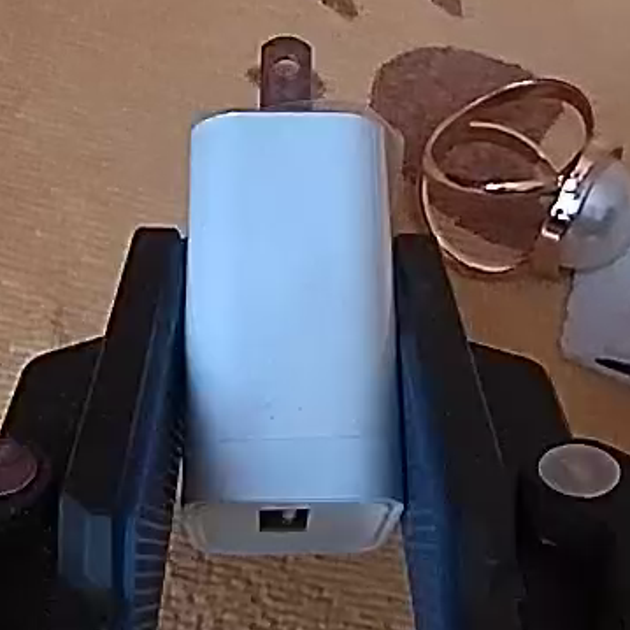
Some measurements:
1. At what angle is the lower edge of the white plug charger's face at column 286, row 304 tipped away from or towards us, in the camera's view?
19° towards.
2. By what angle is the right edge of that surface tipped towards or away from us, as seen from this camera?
1° away.
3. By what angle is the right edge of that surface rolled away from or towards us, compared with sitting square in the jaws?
0°.
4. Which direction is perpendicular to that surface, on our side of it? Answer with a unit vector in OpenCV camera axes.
(0.04, -0.31, -0.95)
